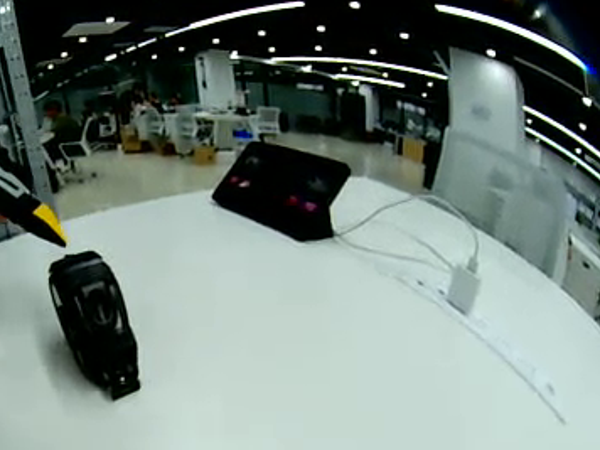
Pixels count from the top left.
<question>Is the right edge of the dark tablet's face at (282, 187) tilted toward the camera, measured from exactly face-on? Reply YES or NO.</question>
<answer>YES</answer>
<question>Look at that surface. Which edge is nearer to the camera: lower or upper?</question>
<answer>Lower.</answer>
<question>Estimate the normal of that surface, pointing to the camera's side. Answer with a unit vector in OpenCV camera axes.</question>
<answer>(-0.46, -0.45, -0.77)</answer>
